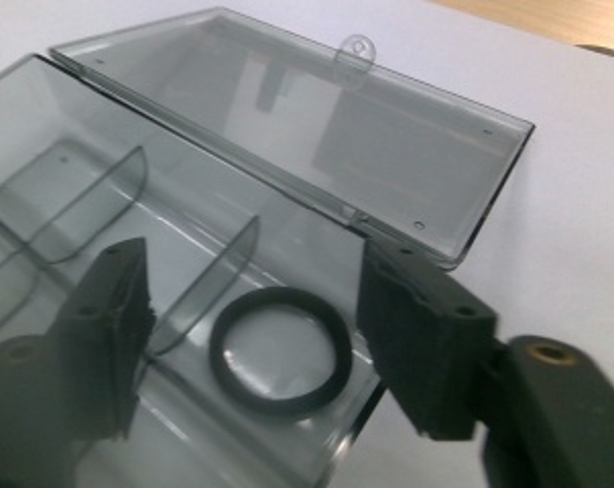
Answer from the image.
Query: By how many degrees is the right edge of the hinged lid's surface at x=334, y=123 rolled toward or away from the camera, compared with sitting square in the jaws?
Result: Toward the camera by 5 degrees.
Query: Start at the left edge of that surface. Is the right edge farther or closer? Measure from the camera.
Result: Farther.
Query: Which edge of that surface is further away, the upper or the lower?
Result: The upper edge.
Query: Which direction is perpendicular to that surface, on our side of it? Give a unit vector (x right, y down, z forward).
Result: [0.09, -0.52, -0.85]
